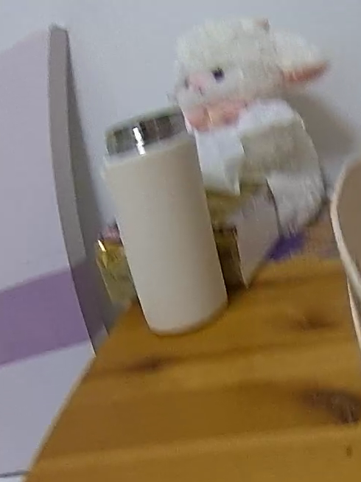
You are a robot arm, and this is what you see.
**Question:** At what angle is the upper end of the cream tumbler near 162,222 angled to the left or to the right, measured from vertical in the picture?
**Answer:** 13° left

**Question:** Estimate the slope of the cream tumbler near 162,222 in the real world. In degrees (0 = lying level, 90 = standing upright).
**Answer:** 89°

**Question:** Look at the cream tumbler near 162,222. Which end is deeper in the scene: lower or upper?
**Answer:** lower

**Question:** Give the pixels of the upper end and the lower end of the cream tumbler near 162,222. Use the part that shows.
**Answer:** 142,115 and 190,329

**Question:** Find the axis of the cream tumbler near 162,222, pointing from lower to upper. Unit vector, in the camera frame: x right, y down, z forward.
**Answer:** (-0.26, -0.92, -0.30)

